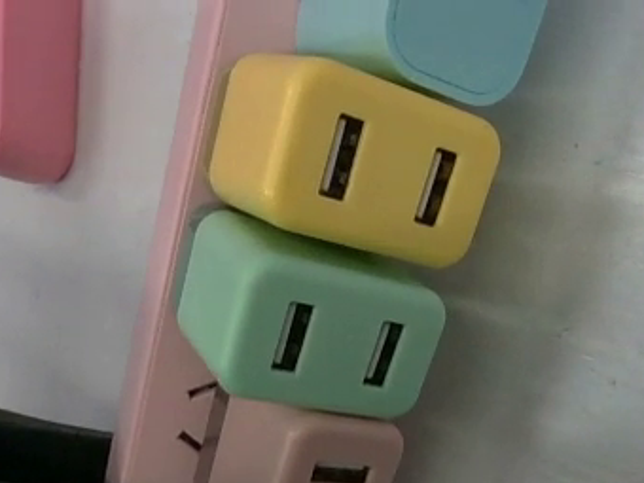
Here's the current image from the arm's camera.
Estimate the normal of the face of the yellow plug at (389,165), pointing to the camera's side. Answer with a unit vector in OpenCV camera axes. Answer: x=0.37, y=0.18, z=-0.91
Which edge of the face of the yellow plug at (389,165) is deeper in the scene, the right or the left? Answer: right
